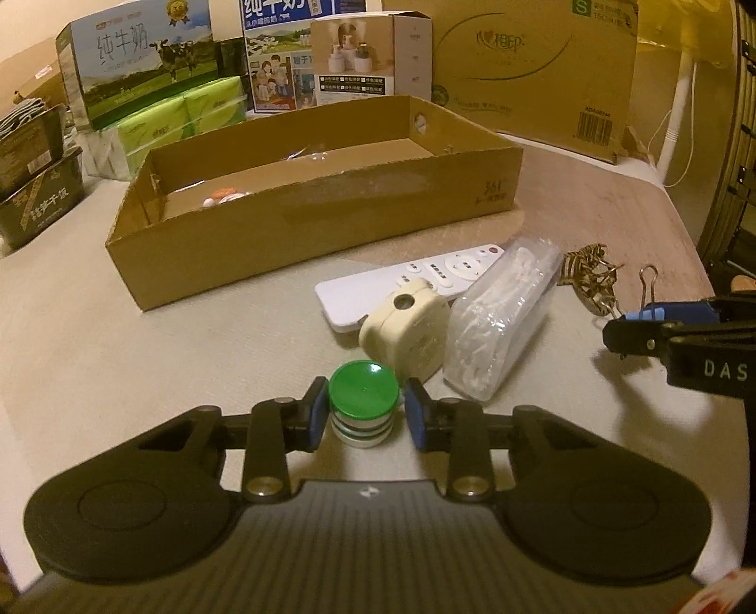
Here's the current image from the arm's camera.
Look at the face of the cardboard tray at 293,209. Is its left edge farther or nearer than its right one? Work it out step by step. Normal (right, down, forward): x=0.40, y=0.67, z=-0.62
Result: nearer
